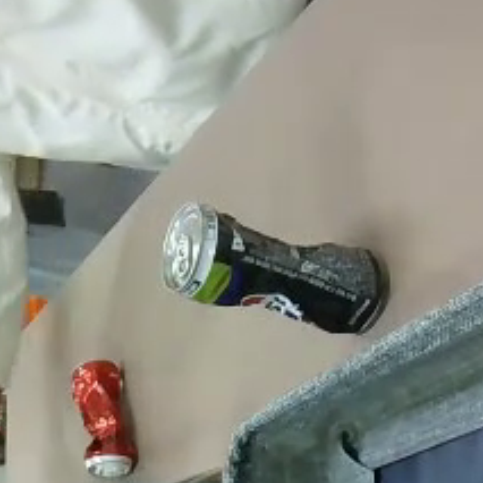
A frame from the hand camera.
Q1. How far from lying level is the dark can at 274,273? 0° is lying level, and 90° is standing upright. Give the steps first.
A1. Ends: right 386,300; left 162,249
Axis, left to right (right, down, forward): [0.89, 0.20, 0.40]
Up: [-0.86, -0.16, -0.49]
Result: 84 degrees

